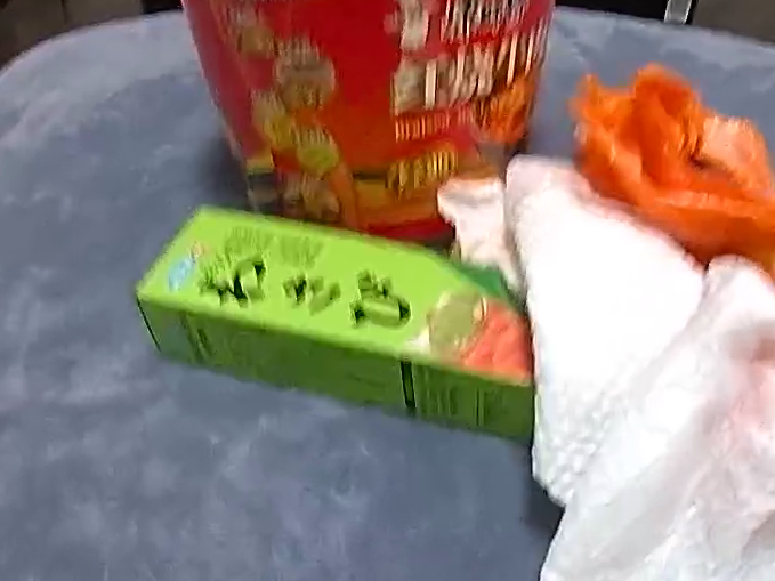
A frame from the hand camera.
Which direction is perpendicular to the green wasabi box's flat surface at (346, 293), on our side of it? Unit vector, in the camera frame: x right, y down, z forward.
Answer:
[-0.06, -0.71, -0.70]
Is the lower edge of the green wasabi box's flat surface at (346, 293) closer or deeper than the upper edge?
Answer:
Closer.
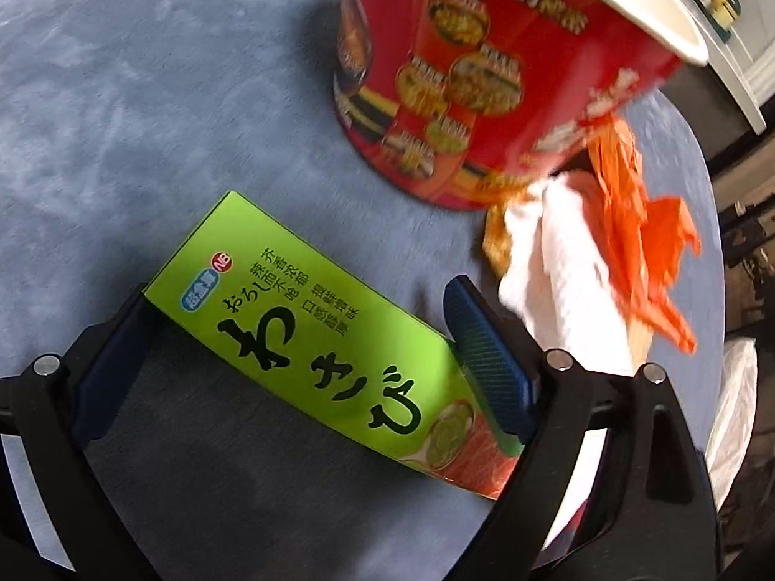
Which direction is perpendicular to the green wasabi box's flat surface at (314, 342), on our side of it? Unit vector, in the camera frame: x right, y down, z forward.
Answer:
[0.31, -0.07, -0.95]
